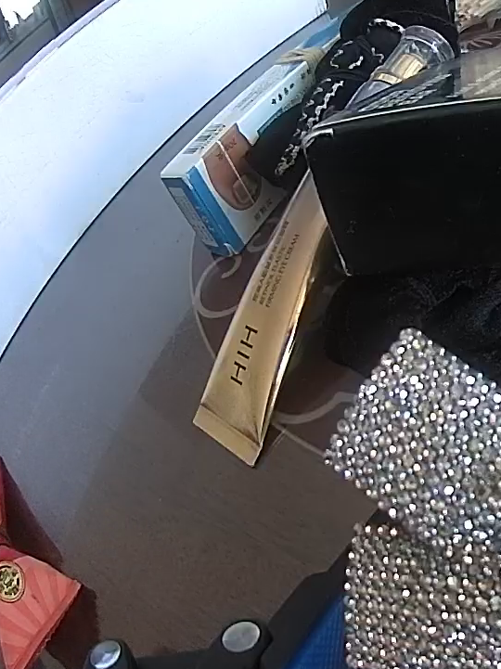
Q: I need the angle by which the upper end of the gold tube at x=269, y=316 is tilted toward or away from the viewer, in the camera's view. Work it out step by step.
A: Ends: upper x=329, y=184; lower x=223, y=455
Axis, lower to upper (right, down, forward): (0.38, -0.92, -0.04)
Result: 0°
